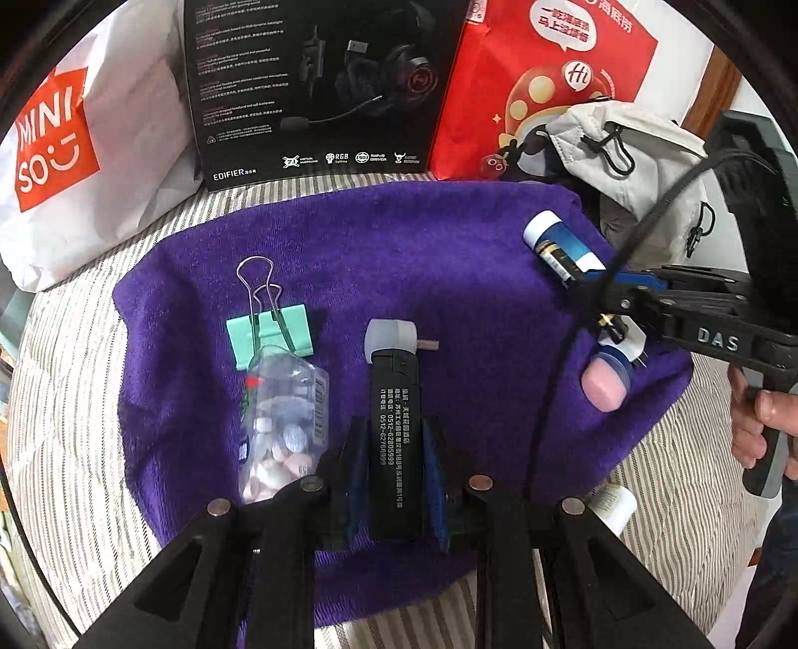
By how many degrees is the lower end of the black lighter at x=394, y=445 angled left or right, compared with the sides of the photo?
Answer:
0°
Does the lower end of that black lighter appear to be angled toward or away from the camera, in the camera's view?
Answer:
toward the camera
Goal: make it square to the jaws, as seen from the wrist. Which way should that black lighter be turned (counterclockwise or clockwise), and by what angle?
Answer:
0°
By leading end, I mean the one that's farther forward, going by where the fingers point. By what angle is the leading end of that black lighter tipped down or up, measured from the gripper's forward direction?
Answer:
up by 46°
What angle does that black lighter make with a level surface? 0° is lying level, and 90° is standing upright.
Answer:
1°
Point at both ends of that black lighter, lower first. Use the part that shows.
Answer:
x=395, y=540 and x=394, y=349
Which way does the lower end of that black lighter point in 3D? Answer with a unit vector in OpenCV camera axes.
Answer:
(0.01, 0.84, -0.54)
